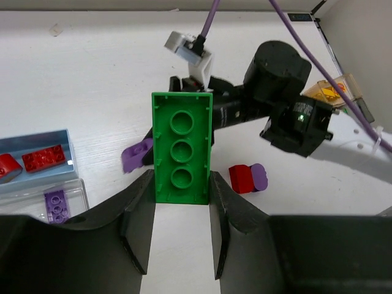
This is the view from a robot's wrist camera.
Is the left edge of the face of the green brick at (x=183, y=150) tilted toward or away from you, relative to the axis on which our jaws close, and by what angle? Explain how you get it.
Normal (right, down, forward): (0.02, 0.22, -0.98)
Line between the fingertips: (1.00, 0.00, 0.01)
Result: 0 degrees
